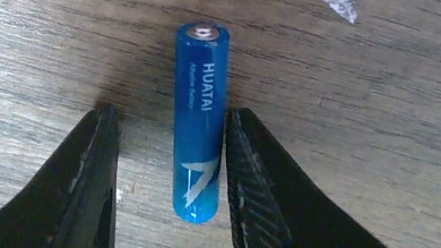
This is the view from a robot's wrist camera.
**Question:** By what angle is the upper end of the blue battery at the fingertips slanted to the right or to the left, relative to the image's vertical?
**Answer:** 3 degrees right

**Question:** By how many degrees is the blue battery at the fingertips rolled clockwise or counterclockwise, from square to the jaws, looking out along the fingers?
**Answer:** 2 degrees CW

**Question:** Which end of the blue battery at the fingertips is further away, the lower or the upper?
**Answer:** Lower

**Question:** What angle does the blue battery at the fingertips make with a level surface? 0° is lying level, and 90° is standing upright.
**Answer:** 2 degrees

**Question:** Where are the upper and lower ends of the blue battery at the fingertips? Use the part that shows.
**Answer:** (204, 22) and (193, 222)

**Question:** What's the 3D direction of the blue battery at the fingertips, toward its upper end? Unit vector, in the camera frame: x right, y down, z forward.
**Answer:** (0.07, -0.83, -0.55)

